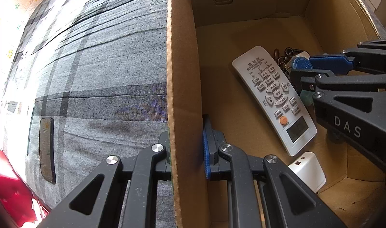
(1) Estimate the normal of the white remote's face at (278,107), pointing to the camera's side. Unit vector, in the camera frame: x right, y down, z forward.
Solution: [-0.16, -0.07, -0.98]
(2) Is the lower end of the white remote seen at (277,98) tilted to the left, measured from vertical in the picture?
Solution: No
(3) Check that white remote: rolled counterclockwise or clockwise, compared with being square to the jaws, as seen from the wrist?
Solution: CCW
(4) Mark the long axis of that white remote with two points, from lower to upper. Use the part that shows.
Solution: (304,149) and (245,51)
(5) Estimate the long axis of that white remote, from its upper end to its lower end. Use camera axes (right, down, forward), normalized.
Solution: [0.48, 0.87, -0.14]
